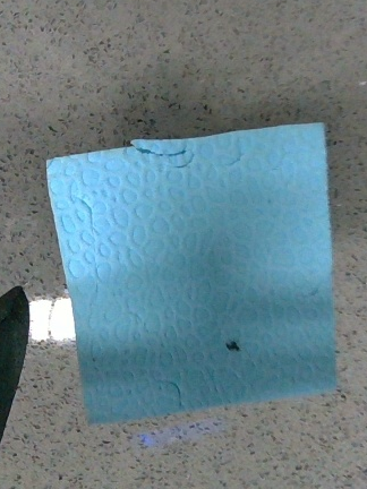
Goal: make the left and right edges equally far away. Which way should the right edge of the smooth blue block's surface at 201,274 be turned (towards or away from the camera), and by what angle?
turn it 6 degrees towards the camera
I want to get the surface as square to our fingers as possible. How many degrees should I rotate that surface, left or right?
turn it 2 degrees left
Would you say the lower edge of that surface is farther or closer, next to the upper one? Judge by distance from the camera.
farther
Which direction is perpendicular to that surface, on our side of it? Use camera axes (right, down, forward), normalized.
[0.07, 0.10, -0.99]
